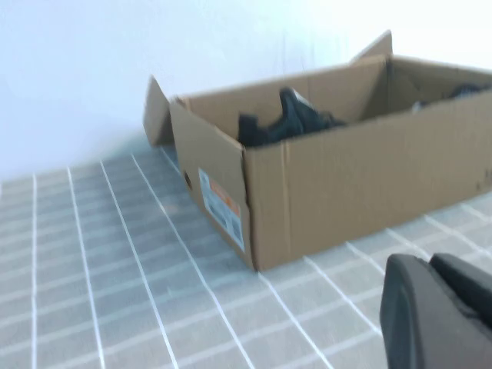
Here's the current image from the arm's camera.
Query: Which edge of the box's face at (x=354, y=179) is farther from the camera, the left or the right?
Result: right
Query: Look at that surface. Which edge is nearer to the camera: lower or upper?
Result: upper
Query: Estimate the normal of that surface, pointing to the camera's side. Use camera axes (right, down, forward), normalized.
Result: x=0.41, y=0.40, z=-0.82
